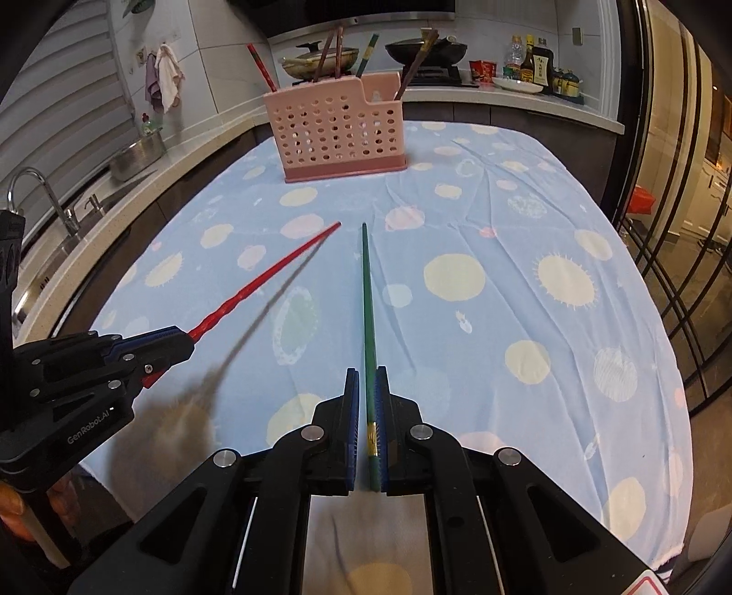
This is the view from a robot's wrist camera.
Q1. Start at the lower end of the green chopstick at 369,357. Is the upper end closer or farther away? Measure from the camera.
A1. Farther away

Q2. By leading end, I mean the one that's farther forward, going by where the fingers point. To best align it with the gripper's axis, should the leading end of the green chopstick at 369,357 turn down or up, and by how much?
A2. Turn it 37 degrees down

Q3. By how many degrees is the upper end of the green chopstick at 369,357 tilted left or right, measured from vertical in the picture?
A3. 2 degrees left

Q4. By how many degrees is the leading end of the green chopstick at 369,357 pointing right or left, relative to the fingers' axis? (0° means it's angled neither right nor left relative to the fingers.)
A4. 2 degrees left

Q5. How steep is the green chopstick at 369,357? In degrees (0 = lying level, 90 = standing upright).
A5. 1 degree

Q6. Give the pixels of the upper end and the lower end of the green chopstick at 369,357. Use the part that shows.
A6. 365,223 and 373,491

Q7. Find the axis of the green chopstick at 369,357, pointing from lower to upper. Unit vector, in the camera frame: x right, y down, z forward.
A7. (-0.02, -0.76, 0.65)

